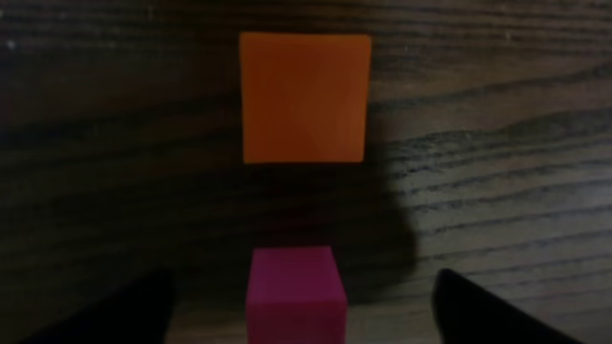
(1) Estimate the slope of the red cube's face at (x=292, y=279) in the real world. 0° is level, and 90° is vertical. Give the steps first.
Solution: Normal (right, down, forward): [0.01, -0.97, -0.23]
Up: [0.10, 0.27, -0.96]
Result: 87 degrees.
